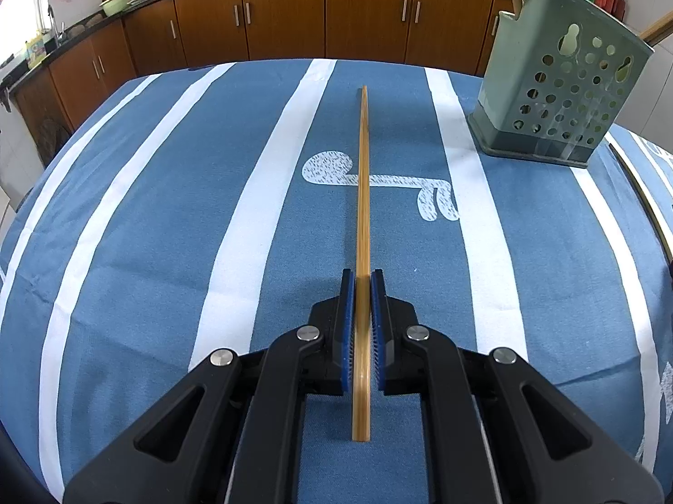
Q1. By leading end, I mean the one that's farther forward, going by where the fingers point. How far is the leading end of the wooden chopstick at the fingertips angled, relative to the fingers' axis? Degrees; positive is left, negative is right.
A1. -1

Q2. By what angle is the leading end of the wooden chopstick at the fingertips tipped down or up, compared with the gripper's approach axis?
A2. up by 34 deg

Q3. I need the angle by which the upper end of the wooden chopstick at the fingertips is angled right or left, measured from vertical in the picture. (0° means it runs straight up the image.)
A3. 0 deg

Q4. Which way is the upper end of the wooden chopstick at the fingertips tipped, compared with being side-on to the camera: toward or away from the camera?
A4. away from the camera

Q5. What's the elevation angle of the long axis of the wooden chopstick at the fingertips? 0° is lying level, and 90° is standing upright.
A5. 1 deg

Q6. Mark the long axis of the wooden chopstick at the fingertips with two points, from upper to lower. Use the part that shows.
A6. 364,85 and 362,441

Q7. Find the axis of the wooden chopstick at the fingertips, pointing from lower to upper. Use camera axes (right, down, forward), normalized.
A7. (0.06, -0.85, 0.52)

